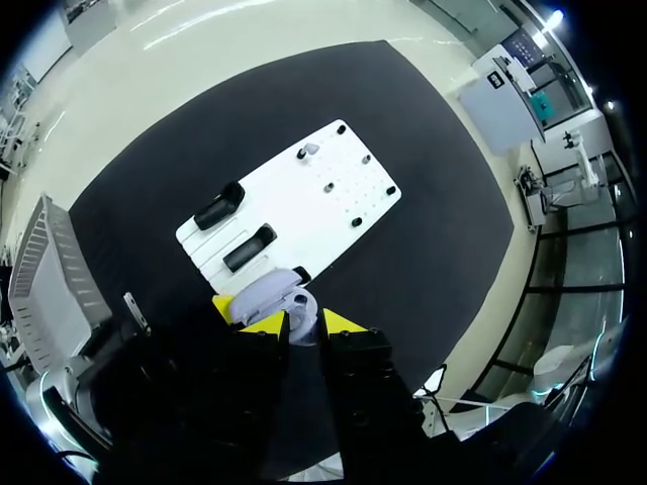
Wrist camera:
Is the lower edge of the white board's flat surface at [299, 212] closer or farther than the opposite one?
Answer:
closer
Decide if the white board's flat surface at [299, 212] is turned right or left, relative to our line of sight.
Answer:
right
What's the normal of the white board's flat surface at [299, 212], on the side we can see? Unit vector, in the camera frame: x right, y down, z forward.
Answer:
[0.29, -0.07, -0.95]
